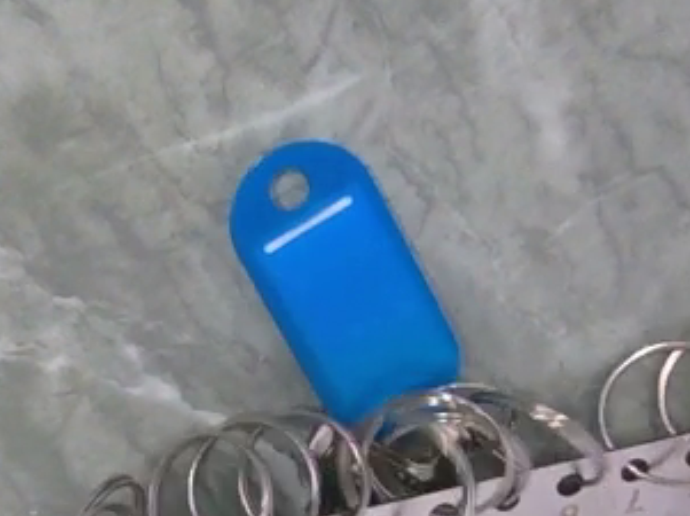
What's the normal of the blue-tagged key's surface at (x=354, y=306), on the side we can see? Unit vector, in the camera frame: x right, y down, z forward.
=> x=0.22, y=0.23, z=-0.95
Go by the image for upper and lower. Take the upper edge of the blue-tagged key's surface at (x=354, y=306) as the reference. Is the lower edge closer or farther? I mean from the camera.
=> farther
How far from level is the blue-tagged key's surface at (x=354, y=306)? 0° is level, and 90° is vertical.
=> 2 deg
